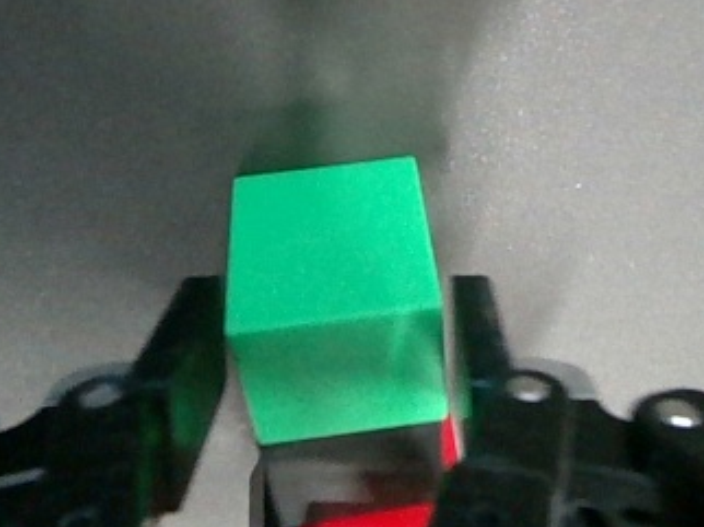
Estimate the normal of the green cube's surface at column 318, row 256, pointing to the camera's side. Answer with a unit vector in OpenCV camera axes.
(-0.08, -0.63, -0.78)

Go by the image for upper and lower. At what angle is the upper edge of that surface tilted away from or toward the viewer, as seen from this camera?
Away by 39°.

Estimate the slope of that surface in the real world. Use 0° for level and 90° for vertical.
89°.

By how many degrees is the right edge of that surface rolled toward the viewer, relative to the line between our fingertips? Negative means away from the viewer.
2

